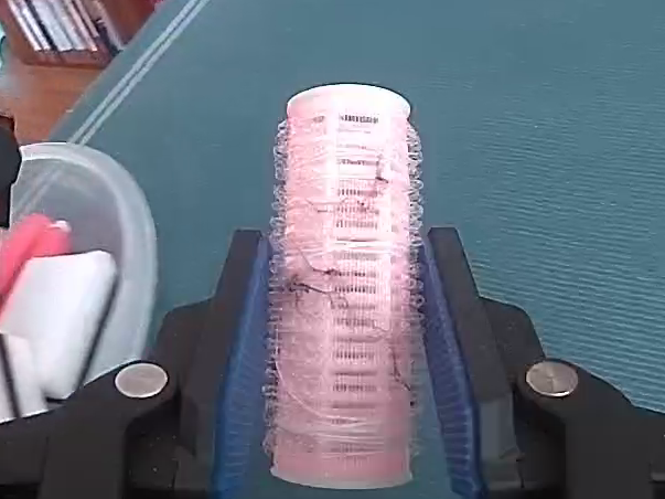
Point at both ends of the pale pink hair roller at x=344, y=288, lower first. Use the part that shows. x=333, y=490 and x=354, y=84
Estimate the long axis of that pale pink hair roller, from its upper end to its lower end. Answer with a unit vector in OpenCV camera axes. [-0.06, 0.97, -0.24]
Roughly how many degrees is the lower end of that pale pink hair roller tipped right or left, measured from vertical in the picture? 3 deg left
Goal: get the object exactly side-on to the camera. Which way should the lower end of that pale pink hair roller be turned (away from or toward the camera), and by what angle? turn it 12 deg away from the camera
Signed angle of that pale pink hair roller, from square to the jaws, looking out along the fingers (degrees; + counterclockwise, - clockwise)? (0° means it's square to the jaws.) -4
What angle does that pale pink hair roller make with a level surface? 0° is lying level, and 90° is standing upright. 21 deg
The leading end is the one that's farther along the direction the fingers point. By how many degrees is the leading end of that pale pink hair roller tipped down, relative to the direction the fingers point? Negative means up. -46
